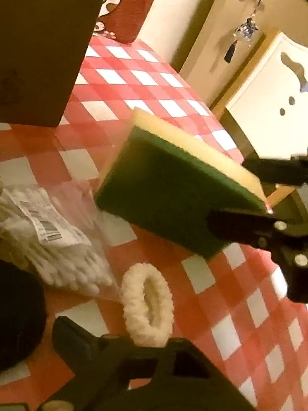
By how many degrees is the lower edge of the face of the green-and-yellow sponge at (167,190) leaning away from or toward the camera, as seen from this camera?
43° away from the camera
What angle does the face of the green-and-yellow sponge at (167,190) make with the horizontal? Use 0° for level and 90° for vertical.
86°
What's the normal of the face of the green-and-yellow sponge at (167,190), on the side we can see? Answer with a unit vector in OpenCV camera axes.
(-0.03, 0.72, -0.70)
